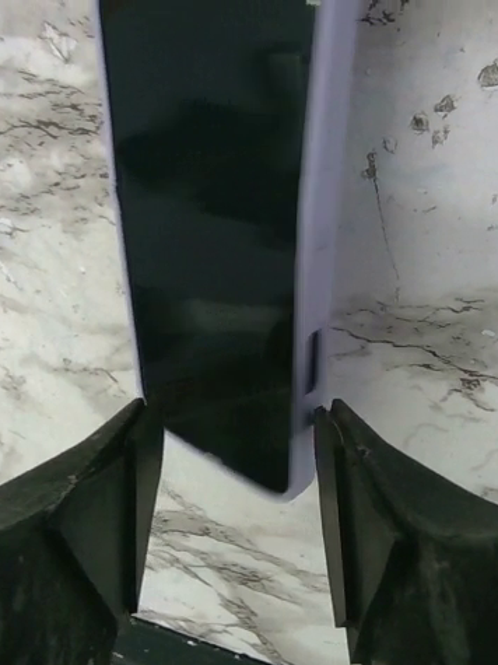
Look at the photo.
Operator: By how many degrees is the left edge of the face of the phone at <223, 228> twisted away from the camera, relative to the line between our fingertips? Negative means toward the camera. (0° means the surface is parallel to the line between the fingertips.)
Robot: 30
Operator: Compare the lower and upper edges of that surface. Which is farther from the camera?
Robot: Lower.
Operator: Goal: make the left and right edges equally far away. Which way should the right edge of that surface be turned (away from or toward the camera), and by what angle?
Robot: Turn it 35 degrees away from the camera.
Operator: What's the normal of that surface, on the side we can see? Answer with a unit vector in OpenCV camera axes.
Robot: (-0.52, 0.37, -0.77)
